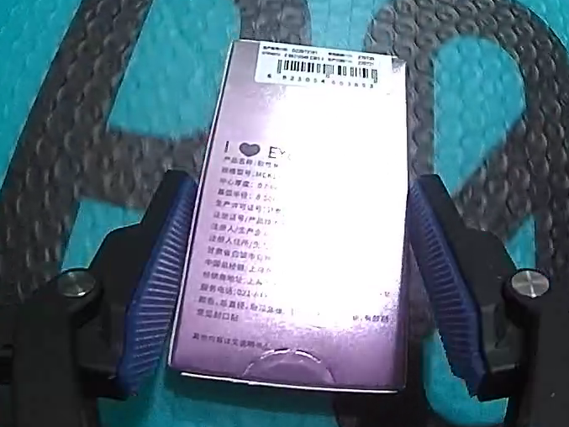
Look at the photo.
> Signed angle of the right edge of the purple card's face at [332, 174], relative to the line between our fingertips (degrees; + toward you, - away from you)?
-3
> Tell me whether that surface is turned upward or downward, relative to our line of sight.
Up
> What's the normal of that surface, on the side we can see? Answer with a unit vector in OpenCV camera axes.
(0.05, -0.26, -0.96)
